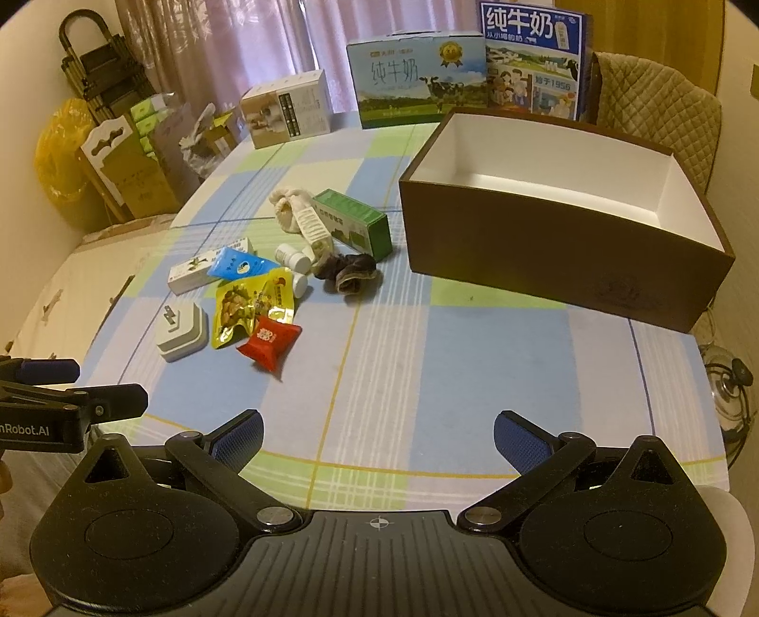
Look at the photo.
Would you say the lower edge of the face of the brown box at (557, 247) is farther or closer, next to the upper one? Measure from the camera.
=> Farther
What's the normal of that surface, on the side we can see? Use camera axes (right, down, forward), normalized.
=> x=-0.37, y=0.74, z=-0.56
